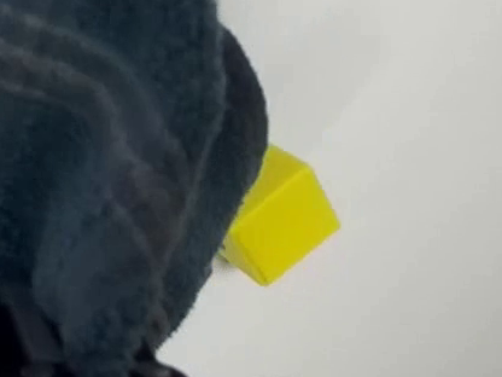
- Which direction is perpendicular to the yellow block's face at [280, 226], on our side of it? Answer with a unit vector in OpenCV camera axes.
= x=0.58, y=0.42, z=-0.70
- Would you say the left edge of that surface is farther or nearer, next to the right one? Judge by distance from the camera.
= Nearer
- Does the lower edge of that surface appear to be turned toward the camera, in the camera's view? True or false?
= False
